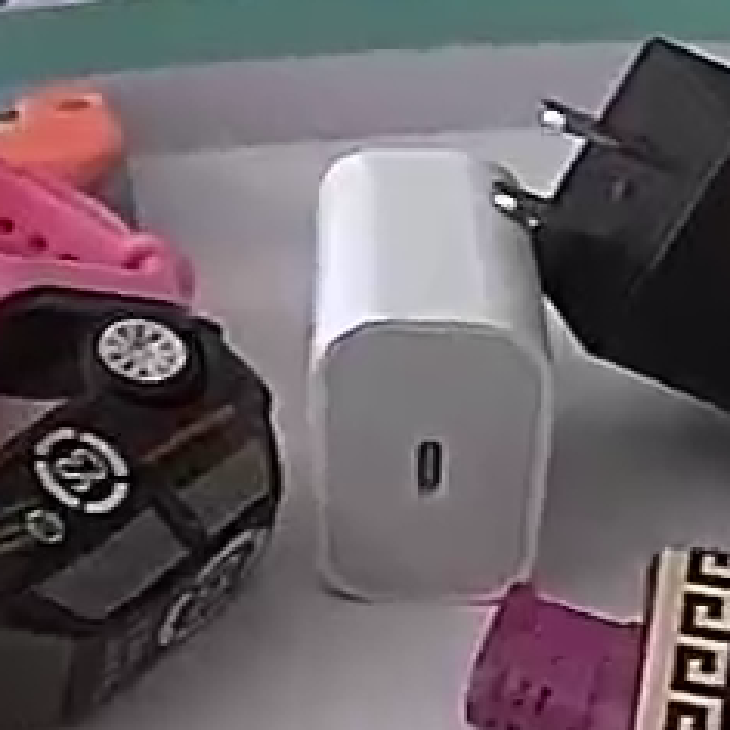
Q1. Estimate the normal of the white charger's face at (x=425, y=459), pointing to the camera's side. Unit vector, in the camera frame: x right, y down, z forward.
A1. [0.00, 0.56, -0.83]

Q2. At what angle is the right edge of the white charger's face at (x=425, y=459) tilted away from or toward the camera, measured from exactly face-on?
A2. away by 2 degrees

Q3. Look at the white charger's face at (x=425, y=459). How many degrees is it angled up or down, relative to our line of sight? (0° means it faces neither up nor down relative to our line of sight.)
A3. down by 37 degrees

